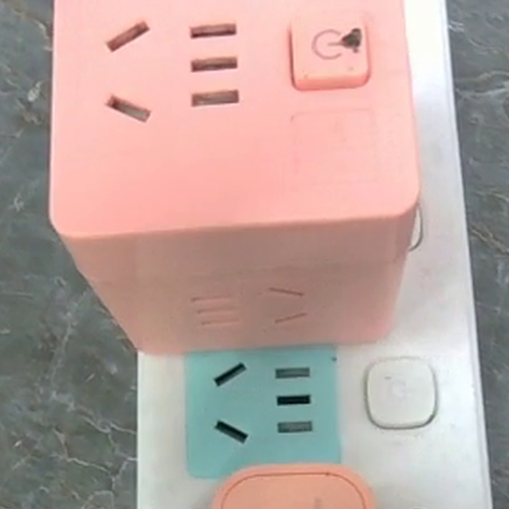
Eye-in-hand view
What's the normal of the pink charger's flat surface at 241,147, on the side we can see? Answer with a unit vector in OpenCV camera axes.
x=-0.09, y=-0.41, z=-0.91

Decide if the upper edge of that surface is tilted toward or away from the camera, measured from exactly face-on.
away

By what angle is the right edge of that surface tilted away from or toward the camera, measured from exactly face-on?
toward by 7 degrees

